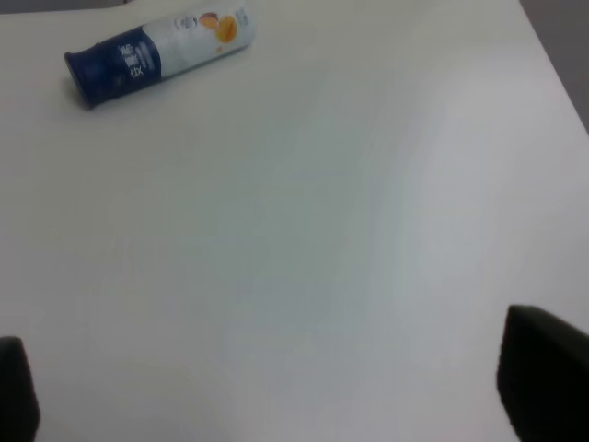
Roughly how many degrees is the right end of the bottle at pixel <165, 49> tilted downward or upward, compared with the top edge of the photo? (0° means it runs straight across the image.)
upward by 20 degrees
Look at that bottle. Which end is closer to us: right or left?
the left end
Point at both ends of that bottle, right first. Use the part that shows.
<255, 17> and <73, 82>
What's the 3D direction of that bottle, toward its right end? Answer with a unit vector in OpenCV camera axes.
(0.86, -0.42, 0.29)
